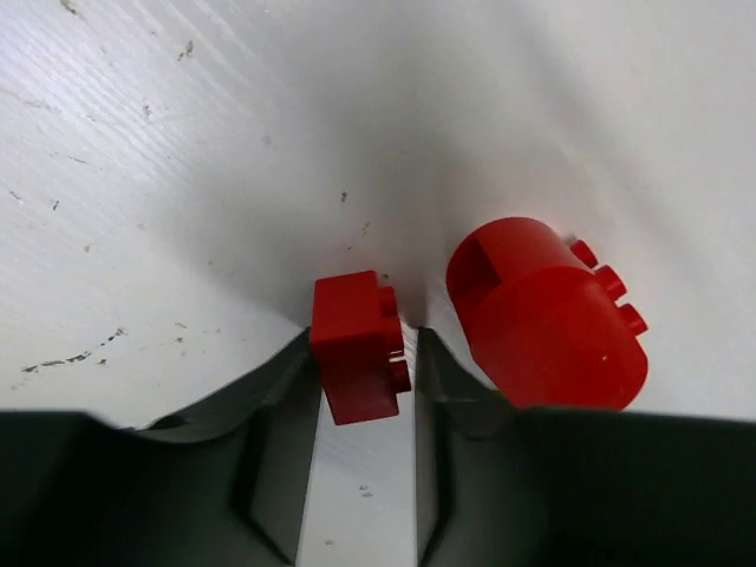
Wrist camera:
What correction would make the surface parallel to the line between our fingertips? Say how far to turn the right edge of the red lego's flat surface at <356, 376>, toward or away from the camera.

Turn it 3° toward the camera.

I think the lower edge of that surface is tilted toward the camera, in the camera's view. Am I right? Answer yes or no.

No.

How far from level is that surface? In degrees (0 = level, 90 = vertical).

7°.

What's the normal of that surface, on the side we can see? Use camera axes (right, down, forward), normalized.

(0.04, 0.59, -0.80)

